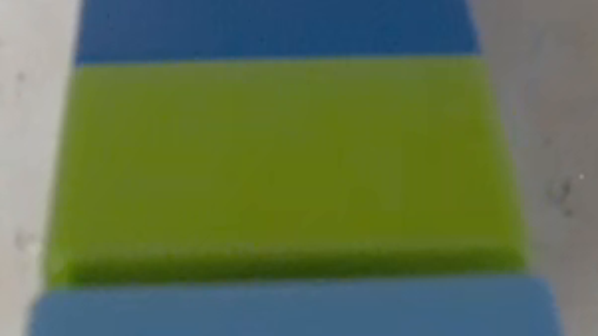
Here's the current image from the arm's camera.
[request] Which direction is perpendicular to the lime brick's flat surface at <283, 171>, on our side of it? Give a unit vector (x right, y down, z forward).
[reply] (0.00, -0.70, -0.72)
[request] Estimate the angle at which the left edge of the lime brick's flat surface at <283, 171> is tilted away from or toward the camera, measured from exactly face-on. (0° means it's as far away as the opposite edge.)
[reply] 0 deg
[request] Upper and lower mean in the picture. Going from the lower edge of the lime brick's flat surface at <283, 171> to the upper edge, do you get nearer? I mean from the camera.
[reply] no
